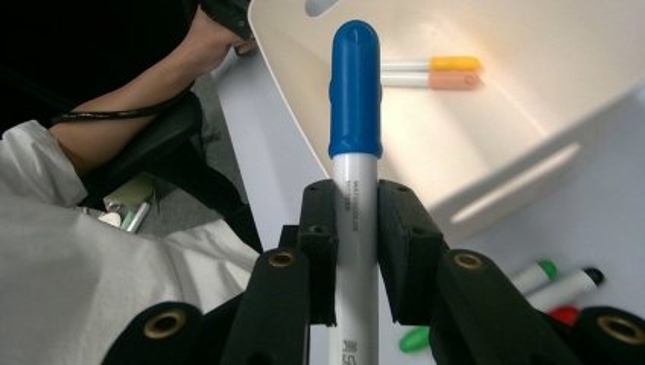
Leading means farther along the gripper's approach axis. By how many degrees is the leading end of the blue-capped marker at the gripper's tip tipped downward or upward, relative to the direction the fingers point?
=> Up by 64°.
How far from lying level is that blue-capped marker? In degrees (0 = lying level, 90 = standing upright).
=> 8°.
